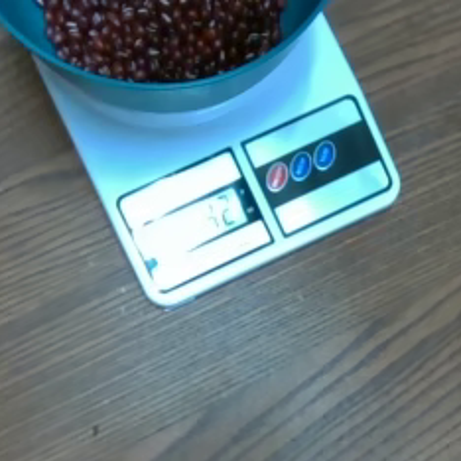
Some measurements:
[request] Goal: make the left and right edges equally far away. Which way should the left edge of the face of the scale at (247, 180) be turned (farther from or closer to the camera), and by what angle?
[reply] turn it 4° farther from the camera
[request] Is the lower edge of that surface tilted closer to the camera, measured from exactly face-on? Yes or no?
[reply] yes
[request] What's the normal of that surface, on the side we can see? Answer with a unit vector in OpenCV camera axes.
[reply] [0.05, -0.17, -0.98]
